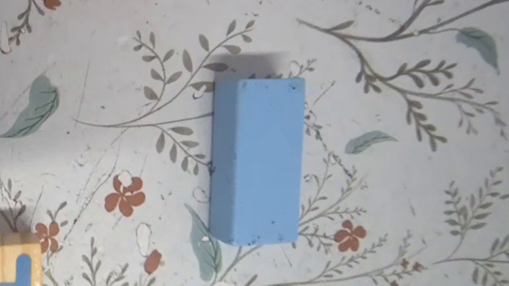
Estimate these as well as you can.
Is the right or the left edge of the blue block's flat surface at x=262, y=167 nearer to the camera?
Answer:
left
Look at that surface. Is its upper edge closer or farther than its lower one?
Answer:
closer
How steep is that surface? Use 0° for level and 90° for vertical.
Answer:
0°
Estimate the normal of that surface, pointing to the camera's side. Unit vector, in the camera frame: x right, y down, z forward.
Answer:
x=0.60, y=0.10, z=-0.79
